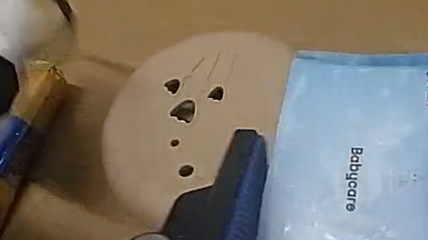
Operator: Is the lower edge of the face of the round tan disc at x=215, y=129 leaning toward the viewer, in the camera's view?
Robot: yes
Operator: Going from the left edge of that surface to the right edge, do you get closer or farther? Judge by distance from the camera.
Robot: closer
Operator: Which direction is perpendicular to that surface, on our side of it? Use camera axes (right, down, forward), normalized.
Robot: (-0.33, -0.49, -0.81)
